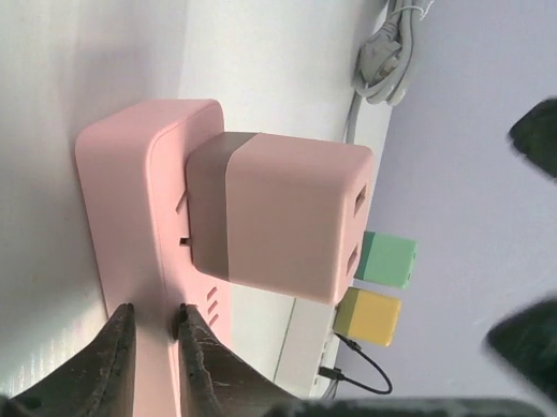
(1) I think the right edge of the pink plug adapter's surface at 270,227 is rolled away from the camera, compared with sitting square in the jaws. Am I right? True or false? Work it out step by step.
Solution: Normal (right, down, forward): [-0.27, 0.38, -0.88]
Line between the fingertips: [0.97, 0.01, 0.24]
Result: False.
